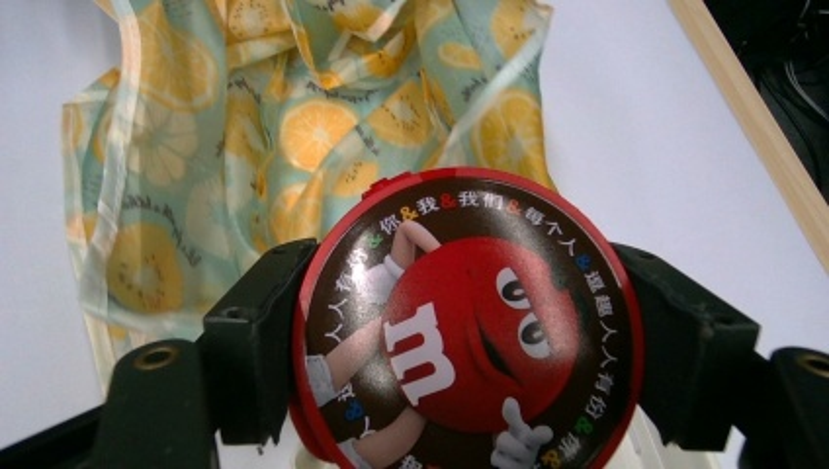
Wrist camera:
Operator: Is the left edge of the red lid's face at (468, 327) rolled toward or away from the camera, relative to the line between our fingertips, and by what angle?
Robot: toward the camera by 2°
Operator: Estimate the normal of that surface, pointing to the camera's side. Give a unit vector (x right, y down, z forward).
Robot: (0.04, -0.12, -0.99)
